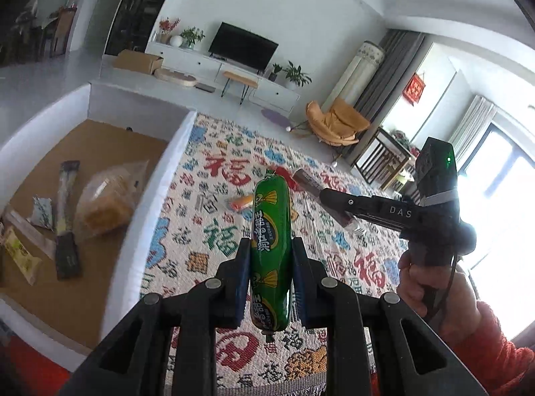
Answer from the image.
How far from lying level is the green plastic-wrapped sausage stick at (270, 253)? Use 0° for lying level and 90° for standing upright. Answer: 18 deg.
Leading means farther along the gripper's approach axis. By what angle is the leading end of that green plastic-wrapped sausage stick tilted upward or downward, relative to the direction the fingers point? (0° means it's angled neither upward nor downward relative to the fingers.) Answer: Upward by 43 deg.
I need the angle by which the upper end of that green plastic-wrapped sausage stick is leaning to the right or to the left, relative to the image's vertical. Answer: To the right by 1 deg.
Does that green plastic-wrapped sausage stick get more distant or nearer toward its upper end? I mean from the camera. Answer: More distant.
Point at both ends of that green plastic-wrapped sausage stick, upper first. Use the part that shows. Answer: (272, 171) and (268, 334)
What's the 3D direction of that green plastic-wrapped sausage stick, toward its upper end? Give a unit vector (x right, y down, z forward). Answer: [0.03, -0.87, 0.50]
